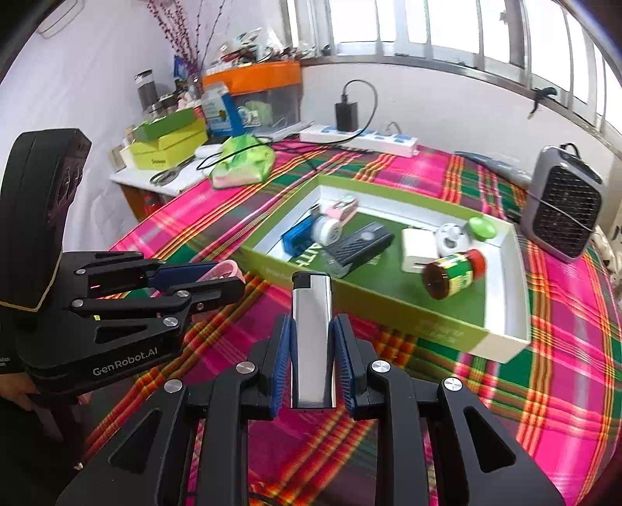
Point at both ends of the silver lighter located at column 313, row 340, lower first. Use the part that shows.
column 314, row 409 and column 312, row 271

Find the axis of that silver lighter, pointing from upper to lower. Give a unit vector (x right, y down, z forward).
x=0.01, y=0.78, z=-0.63

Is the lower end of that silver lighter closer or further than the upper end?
closer

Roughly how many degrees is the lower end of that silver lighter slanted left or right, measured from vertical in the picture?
1 deg right

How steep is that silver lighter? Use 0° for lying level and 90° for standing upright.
8 deg

